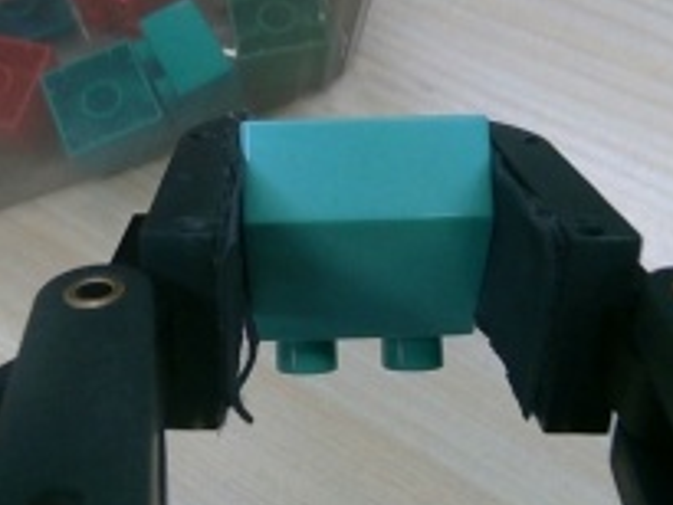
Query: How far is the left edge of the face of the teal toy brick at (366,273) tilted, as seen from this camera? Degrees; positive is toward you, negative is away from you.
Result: 6
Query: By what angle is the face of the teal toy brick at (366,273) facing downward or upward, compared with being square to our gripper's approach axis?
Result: 4° down.
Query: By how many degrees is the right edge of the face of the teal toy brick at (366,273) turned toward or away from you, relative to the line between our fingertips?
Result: 0°.
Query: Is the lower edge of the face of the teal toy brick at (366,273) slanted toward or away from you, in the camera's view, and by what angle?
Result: 34° away.
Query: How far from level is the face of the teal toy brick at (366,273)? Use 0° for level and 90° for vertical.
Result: 49°.
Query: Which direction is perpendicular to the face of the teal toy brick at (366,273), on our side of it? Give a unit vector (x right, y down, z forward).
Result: x=0.05, y=0.53, z=-0.84
